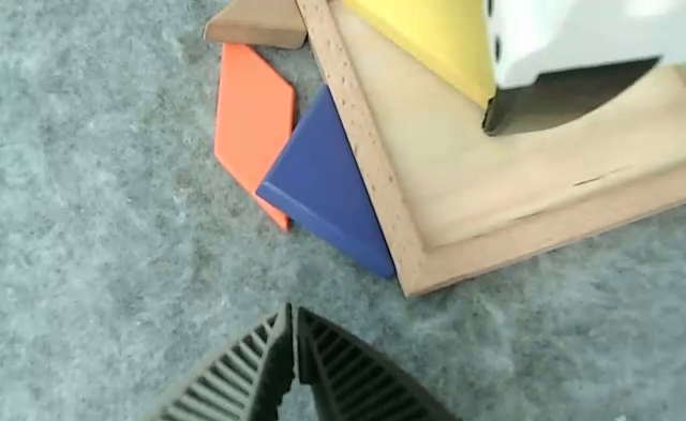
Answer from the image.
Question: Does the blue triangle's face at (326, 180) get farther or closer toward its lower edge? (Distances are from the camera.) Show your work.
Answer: Normal (right, down, forward): x=0.04, y=-0.26, z=-0.97
Result: Closer

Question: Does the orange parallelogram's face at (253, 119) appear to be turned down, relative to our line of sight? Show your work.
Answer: Normal (right, down, forward): x=-0.02, y=-0.27, z=-0.96
Result: No

